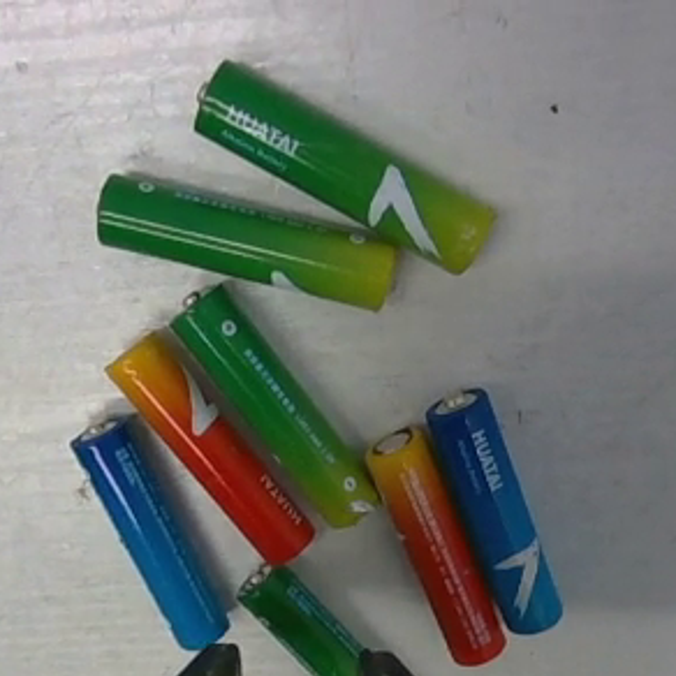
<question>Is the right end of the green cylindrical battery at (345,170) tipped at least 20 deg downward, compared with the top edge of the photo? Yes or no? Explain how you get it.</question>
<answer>Ends: right (481,247); left (201,89)
Result: Yes.</answer>
